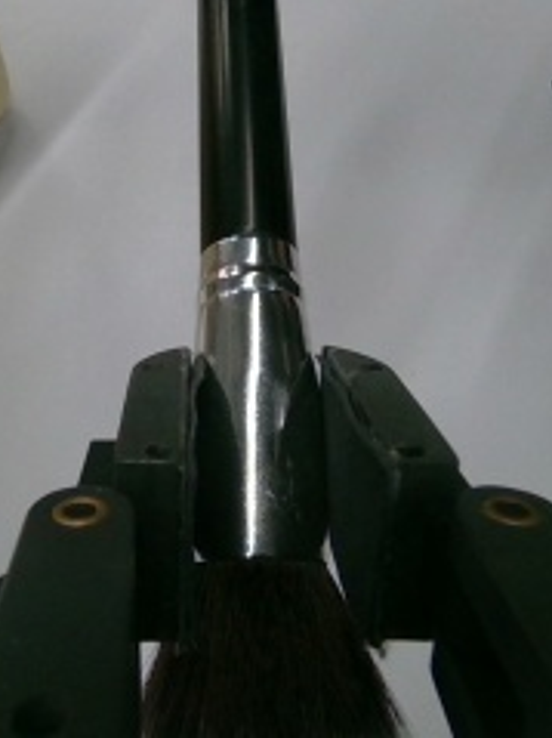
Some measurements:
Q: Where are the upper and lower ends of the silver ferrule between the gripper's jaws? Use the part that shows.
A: column 249, row 238 and column 263, row 558
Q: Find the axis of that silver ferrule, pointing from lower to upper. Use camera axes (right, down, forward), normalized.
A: [-0.05, -0.98, 0.20]
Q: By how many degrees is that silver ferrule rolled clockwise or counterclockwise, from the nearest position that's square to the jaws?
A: 2 degrees counterclockwise
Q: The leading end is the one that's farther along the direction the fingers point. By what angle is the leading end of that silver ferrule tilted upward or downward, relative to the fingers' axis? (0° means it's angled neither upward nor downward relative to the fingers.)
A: 61 degrees upward
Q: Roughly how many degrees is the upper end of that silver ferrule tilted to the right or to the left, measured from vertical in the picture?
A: 3 degrees to the left
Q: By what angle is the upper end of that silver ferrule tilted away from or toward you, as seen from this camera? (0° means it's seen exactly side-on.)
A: 10 degrees away from me
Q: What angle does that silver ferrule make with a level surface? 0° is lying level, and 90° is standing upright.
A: 11 degrees
